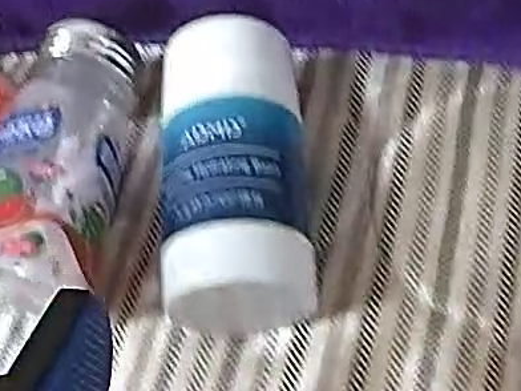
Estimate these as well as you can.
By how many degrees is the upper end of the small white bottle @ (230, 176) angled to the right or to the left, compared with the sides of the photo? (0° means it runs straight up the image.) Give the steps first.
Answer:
Ends: upper (222, 16); lower (241, 335)
Result: 3° to the left.
